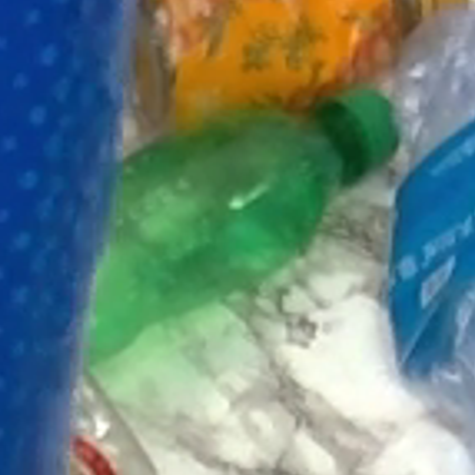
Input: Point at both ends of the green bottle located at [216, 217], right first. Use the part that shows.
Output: [385, 97] and [65, 326]
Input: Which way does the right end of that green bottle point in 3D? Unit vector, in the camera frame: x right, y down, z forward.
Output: [0.65, -0.47, 0.59]
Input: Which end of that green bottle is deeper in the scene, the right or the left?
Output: Right.
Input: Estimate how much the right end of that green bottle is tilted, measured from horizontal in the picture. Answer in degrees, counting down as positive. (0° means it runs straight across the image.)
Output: -36
